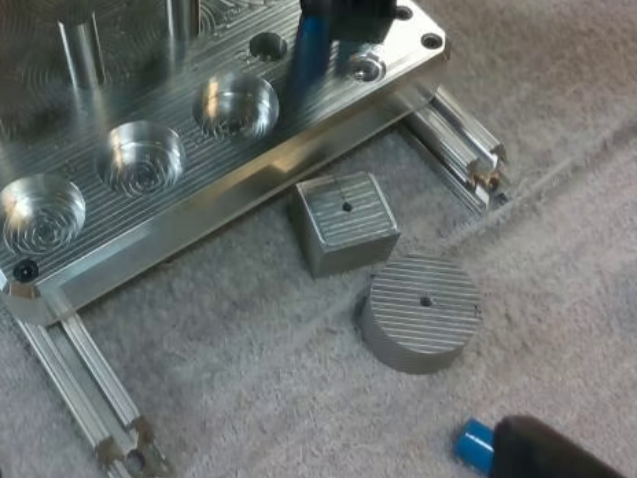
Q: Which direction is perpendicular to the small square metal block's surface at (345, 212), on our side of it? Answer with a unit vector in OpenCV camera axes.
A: x=0.12, y=-0.47, z=-0.88
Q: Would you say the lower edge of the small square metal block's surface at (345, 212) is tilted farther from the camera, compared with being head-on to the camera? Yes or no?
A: No.
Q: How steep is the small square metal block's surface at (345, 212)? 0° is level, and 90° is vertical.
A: 1 degree.
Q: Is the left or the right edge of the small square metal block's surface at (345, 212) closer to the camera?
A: Left.
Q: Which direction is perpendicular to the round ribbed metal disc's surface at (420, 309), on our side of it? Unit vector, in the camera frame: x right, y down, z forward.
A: x=0.10, y=-0.46, z=-0.88
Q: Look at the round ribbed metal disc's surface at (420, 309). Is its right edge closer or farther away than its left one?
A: Farther away.
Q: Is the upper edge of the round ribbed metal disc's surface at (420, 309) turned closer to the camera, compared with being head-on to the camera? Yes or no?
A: No.
